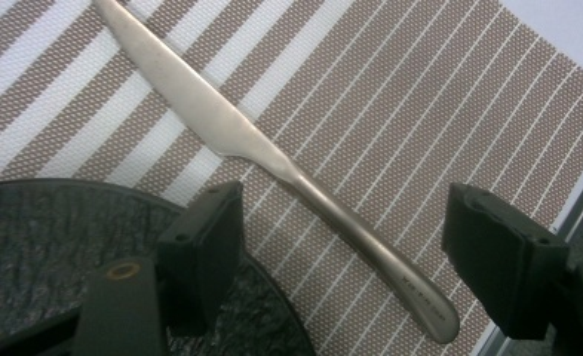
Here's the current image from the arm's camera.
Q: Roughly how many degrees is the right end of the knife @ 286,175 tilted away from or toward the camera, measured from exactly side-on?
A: Toward the camera by 3°
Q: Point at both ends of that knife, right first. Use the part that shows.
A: 463,326 and 89,6
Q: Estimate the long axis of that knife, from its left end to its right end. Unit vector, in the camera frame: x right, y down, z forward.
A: x=0.76, y=0.65, z=-0.01
